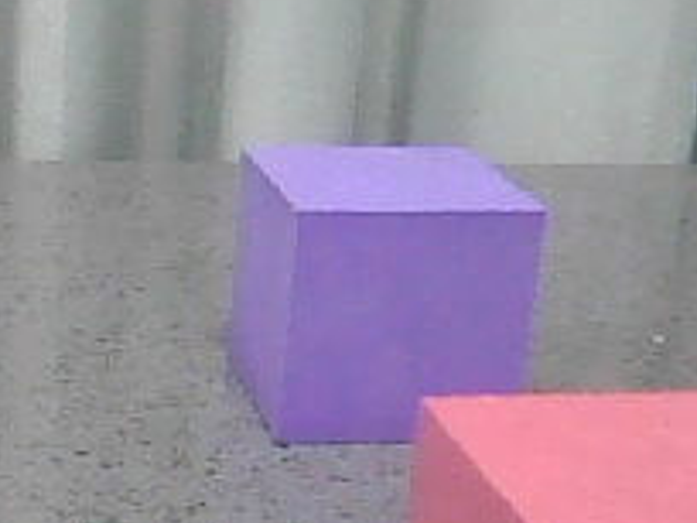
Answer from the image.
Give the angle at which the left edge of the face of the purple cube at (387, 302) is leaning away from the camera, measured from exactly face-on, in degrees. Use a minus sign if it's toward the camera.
-17
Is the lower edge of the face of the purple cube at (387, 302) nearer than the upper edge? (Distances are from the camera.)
no
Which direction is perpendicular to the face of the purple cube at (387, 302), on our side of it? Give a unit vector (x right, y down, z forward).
x=0.26, y=0.32, z=-0.91
